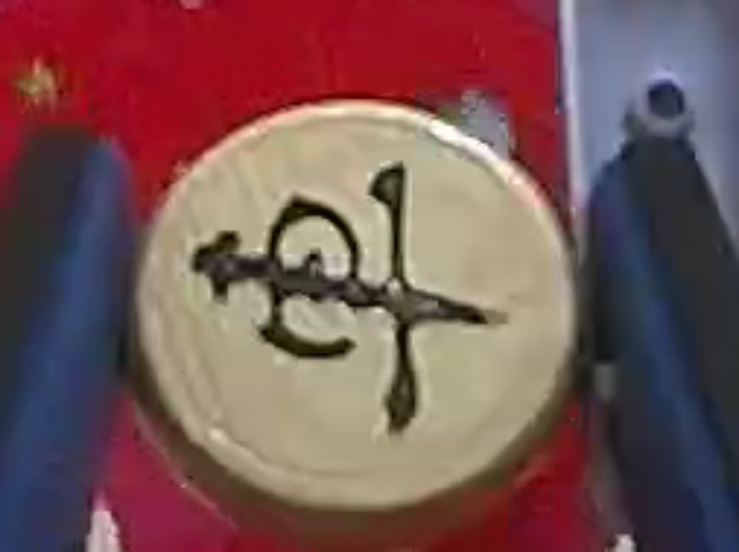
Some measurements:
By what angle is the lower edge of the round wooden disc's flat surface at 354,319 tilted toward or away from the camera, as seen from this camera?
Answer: toward the camera by 15 deg
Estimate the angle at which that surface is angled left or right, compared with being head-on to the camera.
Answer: left by 2 deg
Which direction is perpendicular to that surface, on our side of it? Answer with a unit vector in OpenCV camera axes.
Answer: [-0.02, -0.28, -0.96]
